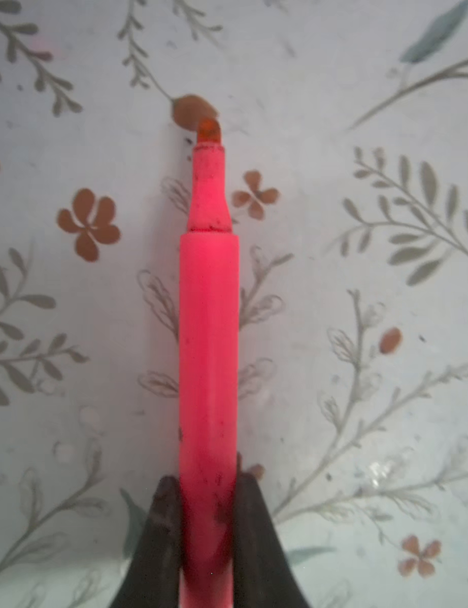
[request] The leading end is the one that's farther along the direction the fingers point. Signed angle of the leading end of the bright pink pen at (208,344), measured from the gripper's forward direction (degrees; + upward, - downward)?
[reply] 66
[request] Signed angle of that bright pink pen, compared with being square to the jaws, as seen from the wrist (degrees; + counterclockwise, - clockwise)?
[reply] -1
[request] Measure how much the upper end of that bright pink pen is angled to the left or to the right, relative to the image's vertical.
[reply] To the right by 1 degree.
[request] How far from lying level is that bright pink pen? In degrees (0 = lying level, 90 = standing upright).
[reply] 3 degrees.
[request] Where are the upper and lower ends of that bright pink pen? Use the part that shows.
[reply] (209,118) and (204,607)
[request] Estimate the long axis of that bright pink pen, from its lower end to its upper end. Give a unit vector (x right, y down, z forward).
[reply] x=0.01, y=-1.00, z=-0.05
